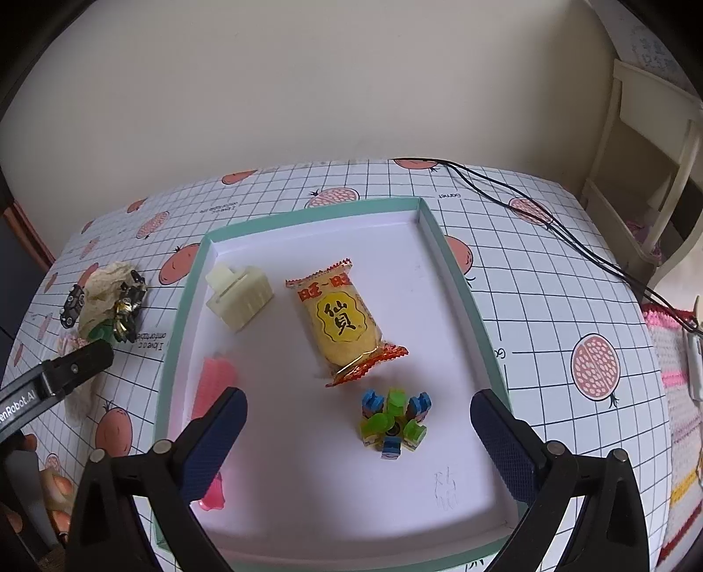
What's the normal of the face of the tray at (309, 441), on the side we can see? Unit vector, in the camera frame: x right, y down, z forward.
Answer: x=-0.09, y=-0.63, z=-0.77
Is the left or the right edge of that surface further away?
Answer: the left edge
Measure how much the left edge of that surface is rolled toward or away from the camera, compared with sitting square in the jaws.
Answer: away from the camera by 5 deg
